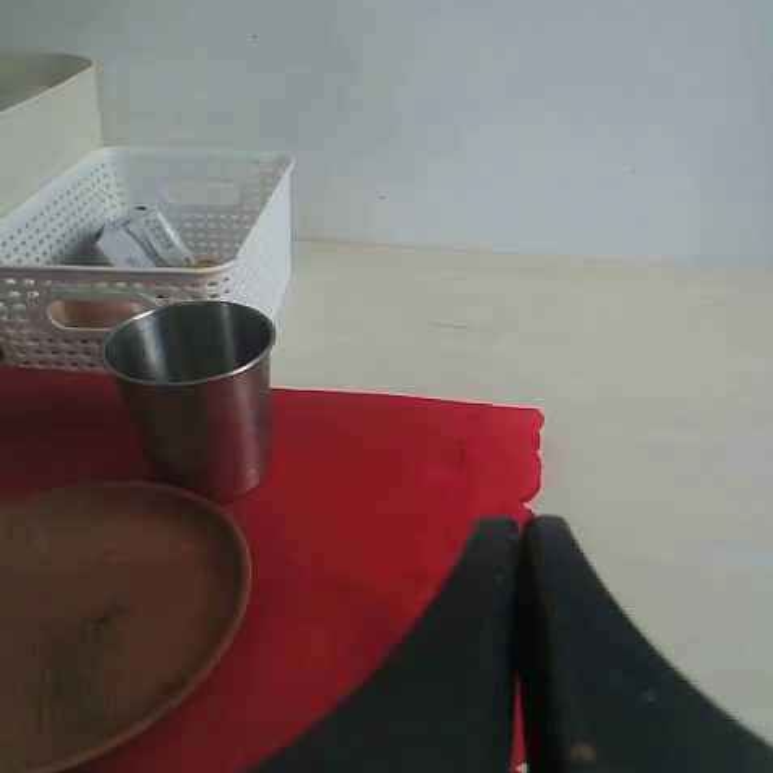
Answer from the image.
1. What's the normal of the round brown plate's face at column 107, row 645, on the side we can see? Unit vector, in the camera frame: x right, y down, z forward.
x=-0.03, y=-0.83, z=-0.55
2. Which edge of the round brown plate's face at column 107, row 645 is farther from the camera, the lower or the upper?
The upper edge.
